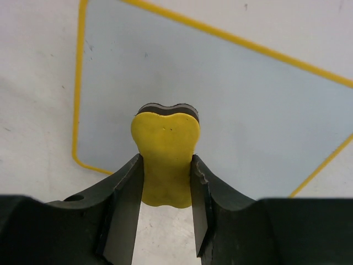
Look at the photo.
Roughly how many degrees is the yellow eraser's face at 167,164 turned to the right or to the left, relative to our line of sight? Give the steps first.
Normal (right, down, forward): [-0.06, 0.49, -0.87]
Result: 7° left
